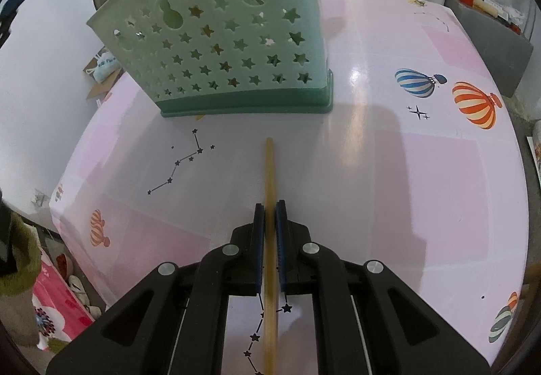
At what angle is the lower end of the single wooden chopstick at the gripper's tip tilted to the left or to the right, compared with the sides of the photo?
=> 1 deg to the right
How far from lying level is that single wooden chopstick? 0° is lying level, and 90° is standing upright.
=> 0 deg
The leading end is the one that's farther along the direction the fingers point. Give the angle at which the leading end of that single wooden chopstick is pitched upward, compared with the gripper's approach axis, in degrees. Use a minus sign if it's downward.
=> 45
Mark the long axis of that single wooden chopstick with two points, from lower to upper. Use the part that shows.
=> [271, 374] and [269, 137]
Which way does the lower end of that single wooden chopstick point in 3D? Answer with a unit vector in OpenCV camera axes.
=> (0.01, 0.92, -0.38)
